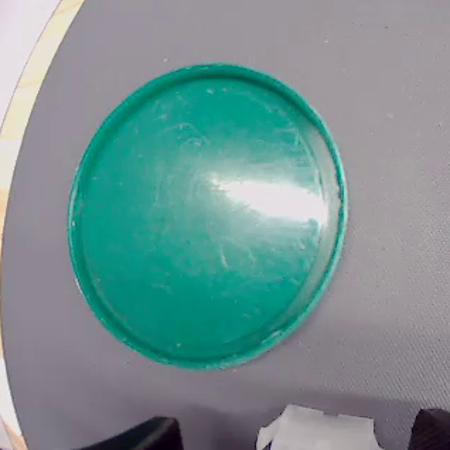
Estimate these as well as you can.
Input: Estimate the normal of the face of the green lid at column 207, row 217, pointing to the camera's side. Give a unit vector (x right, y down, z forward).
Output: (-0.32, -0.12, -0.94)
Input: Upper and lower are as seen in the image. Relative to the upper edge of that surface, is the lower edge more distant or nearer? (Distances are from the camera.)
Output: Nearer.
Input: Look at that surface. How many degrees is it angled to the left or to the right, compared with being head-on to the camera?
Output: 21° to the left.
